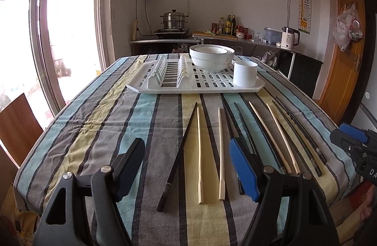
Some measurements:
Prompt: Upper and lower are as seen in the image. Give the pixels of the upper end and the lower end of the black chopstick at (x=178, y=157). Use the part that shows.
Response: (x=196, y=102) and (x=158, y=211)

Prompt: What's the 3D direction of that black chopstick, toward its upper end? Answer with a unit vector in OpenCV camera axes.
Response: [0.21, -0.61, 0.76]

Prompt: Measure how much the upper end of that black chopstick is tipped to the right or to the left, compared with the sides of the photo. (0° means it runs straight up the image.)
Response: 19° to the right

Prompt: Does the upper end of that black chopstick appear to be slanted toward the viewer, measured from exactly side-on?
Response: no

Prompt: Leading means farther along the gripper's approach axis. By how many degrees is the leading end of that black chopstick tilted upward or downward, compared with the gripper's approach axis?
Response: 15° upward

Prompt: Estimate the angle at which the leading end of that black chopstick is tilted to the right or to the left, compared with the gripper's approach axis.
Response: 14° to the right

